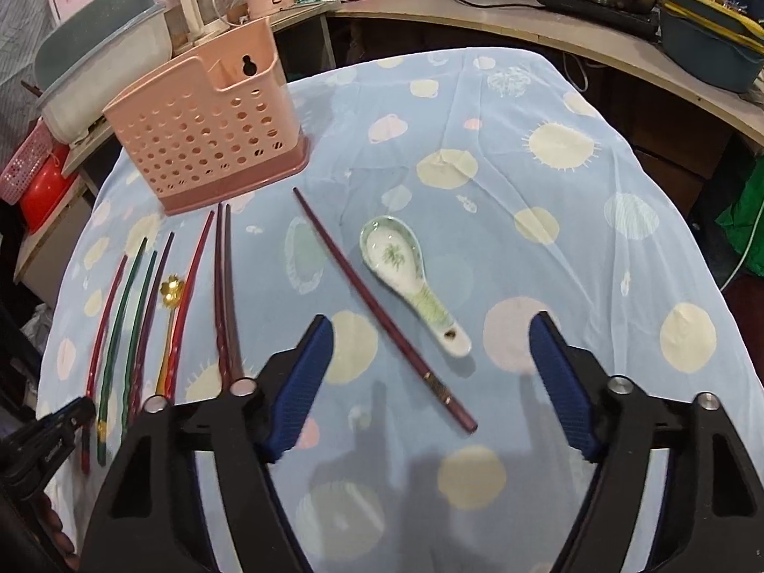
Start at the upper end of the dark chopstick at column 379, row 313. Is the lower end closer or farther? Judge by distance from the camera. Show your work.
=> Ends: lower column 475, row 431; upper column 294, row 188
Axis, upper to lower (right, down, forward): x=0.52, y=0.67, z=-0.54
Result: closer
